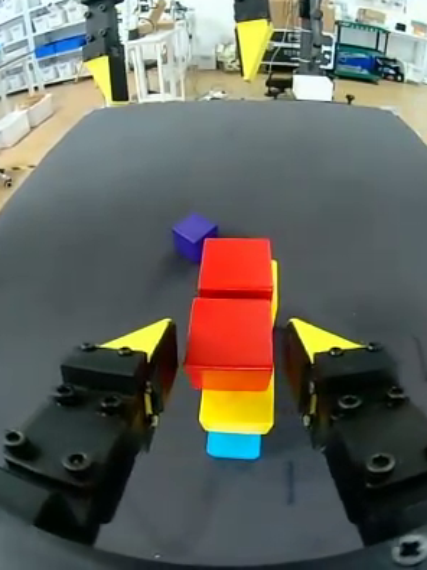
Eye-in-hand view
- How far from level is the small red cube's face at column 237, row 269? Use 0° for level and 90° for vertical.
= 1 degree
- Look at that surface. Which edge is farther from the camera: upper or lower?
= upper
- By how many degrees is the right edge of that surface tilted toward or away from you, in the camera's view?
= 2 degrees toward
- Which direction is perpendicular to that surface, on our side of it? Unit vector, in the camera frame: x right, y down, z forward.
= (-0.08, -0.60, -0.80)
